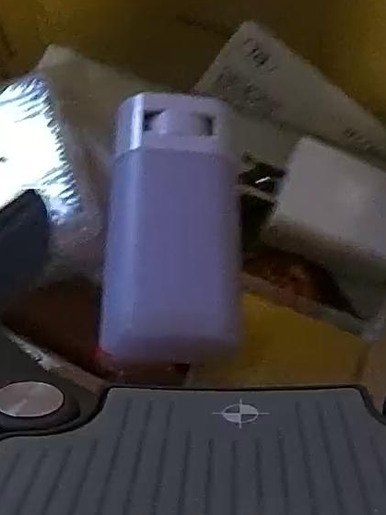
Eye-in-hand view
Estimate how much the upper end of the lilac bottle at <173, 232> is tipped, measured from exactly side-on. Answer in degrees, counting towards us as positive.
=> -30
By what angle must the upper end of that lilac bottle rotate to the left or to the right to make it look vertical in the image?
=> 0°.
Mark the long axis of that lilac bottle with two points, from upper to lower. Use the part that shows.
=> <175, 93> and <173, 371>
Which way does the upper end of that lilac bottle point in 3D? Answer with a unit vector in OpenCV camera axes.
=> [-0.01, -0.89, 0.45]
